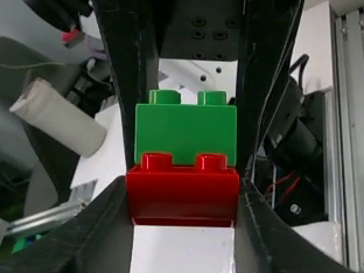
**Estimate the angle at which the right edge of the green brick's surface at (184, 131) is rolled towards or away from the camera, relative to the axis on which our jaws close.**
3° away

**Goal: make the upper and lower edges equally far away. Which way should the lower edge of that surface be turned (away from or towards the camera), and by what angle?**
0°

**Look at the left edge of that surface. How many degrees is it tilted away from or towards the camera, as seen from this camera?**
0°

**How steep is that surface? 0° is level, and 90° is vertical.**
57°

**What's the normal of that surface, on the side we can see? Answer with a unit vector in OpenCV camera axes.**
(0.00, 0.01, -1.00)

